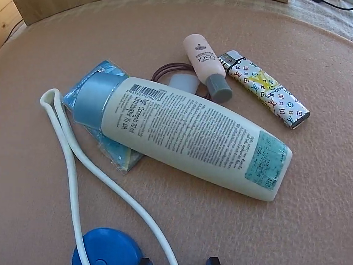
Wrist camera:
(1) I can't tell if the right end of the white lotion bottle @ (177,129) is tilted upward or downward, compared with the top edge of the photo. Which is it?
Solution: Down.
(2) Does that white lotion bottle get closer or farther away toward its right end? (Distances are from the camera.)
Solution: Closer.
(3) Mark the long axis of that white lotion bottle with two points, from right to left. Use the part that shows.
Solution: (283,180) and (67,92)
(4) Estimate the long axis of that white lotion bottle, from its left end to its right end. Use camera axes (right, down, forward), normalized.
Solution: [0.89, 0.38, -0.24]
